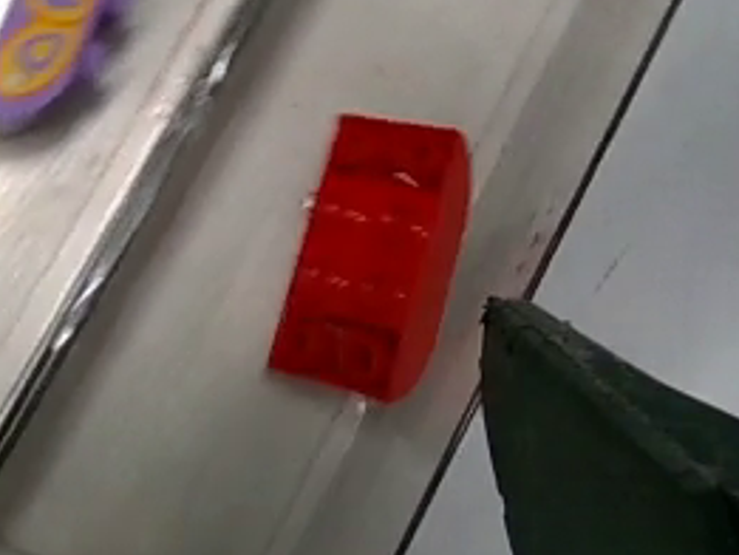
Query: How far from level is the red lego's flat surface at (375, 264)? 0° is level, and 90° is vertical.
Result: 14°
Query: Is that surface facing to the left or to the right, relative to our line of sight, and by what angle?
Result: right by 3°
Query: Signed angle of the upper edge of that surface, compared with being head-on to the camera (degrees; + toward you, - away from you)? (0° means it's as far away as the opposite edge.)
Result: -4
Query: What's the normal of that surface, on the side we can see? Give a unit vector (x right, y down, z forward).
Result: x=0.04, y=-0.06, z=-1.00
